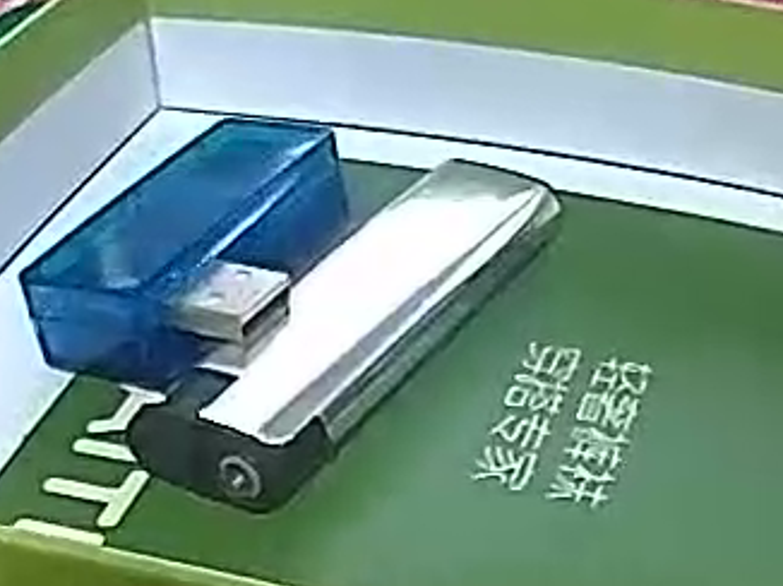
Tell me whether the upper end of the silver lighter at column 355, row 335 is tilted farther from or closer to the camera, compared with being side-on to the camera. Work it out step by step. Ends: upper column 529, row 164; lower column 184, row 510
Axis, lower to upper (right, down, forward): [0.50, -0.50, 0.71]
Result: farther from the camera
